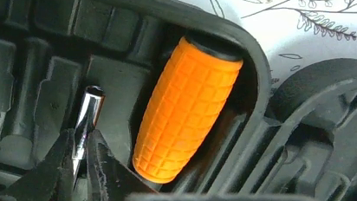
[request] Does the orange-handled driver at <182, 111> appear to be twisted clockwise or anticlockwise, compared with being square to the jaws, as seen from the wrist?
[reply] clockwise
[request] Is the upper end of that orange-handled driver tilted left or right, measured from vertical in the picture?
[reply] right
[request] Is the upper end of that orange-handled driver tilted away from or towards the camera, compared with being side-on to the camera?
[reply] towards
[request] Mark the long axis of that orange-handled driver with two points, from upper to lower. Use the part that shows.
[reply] <216, 40> and <149, 180>
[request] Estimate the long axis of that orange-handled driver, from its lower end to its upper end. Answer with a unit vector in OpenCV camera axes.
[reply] (0.38, -0.84, -0.40)
